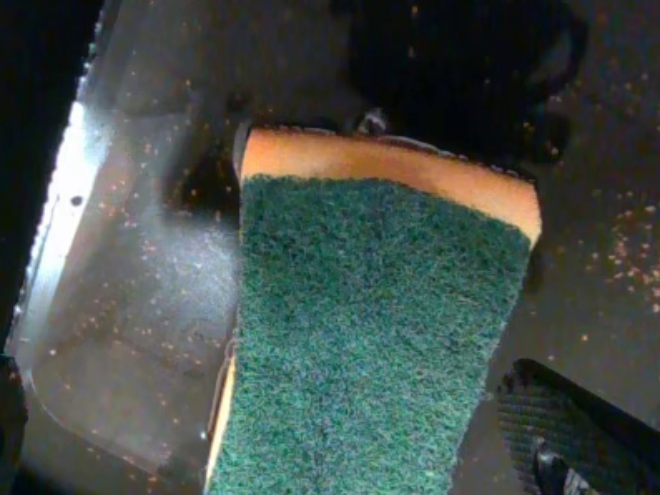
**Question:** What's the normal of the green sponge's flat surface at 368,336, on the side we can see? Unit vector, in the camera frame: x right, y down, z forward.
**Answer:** x=-0.05, y=0.37, z=-0.93

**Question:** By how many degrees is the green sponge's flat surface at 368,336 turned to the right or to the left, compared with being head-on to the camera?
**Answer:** 0 degrees

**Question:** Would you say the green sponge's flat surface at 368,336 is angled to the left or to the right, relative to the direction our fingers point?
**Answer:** left

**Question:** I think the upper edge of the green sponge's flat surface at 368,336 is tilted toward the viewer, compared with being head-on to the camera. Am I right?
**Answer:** yep

